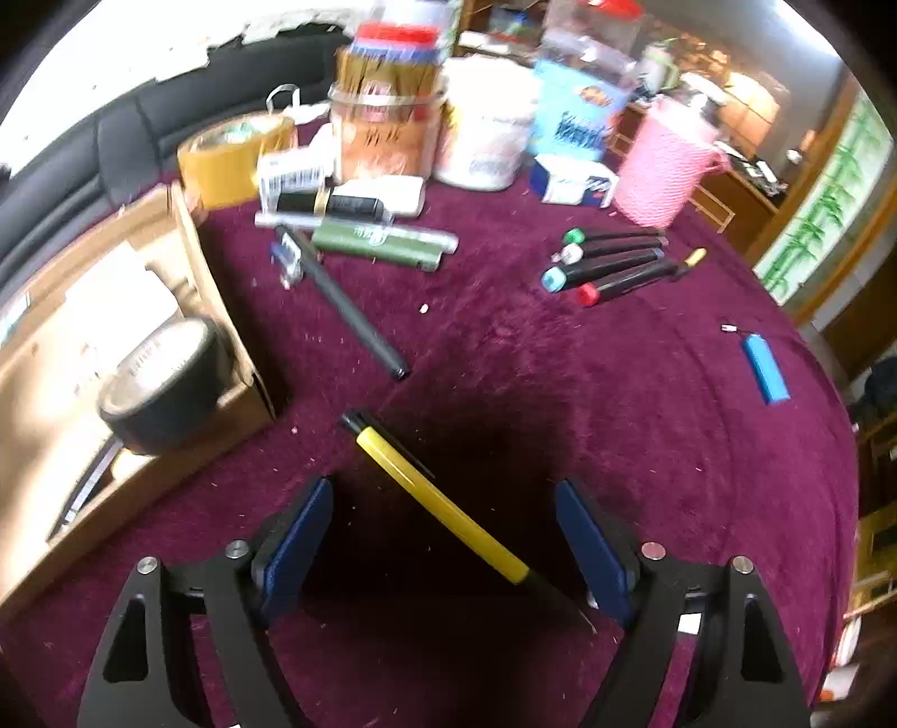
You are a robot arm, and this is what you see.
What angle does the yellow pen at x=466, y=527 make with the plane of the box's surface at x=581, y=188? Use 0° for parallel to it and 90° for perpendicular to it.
53 deg

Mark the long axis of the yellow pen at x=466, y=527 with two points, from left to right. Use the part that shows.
x=344, y=413 and x=595, y=628

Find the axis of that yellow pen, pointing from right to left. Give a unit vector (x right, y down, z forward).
x=-0.74, y=-0.65, z=0.17

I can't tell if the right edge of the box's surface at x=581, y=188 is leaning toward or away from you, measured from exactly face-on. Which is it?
away

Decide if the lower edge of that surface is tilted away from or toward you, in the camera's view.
away

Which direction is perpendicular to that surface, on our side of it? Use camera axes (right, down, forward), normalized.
x=0.26, y=0.80, z=-0.55

